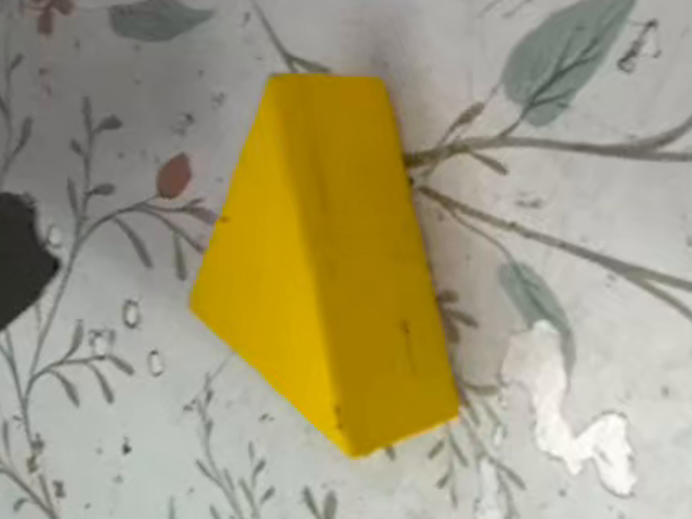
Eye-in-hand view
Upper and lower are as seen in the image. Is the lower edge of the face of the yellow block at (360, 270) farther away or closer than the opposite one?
closer

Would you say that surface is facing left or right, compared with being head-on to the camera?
right

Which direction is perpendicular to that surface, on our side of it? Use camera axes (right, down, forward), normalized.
x=0.69, y=-0.21, z=-0.69

